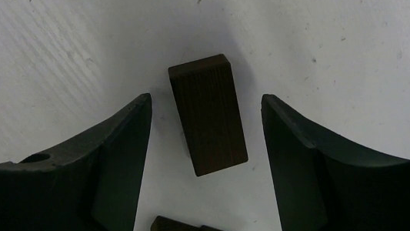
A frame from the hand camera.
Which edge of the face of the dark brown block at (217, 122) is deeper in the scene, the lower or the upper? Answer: Lower.
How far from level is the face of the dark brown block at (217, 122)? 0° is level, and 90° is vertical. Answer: 3 deg.
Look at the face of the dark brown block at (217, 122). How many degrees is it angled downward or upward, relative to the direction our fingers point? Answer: Up by 32 deg.
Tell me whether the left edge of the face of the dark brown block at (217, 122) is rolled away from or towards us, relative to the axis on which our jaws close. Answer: Towards.
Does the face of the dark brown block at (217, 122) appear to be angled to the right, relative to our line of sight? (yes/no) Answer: Yes.
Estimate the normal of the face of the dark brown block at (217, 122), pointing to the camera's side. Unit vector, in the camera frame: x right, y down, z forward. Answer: (0.22, 0.47, -0.86)
